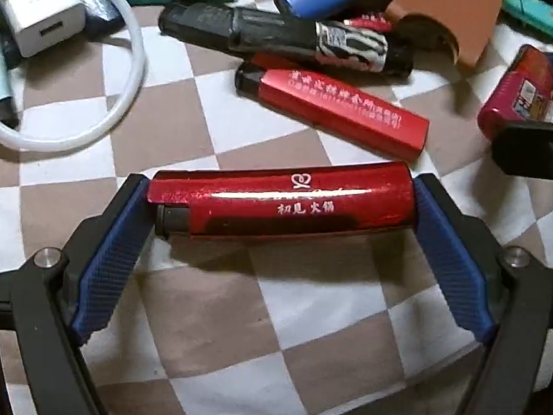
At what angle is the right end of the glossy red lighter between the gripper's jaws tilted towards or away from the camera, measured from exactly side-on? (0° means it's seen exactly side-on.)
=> 0°
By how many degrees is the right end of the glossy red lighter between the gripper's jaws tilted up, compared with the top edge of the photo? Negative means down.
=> 3
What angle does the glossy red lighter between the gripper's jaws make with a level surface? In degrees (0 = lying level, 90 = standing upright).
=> 7°
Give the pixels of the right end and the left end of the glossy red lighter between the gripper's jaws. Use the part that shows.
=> (414, 190) and (147, 206)
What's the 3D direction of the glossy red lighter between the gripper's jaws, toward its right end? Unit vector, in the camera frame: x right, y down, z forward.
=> (1.00, -0.06, -0.01)
